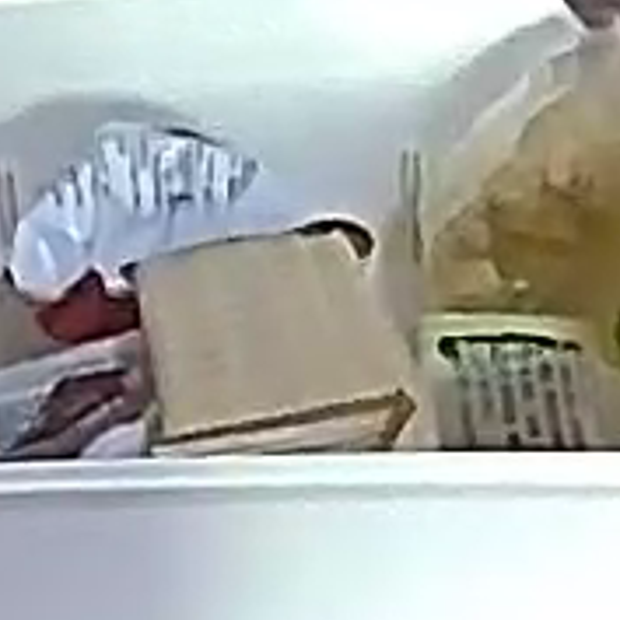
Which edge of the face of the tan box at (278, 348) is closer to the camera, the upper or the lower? the lower edge
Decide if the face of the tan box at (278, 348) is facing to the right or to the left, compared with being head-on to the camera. to the left
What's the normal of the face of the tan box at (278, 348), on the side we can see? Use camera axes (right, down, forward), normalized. [-0.10, -0.92, -0.38]
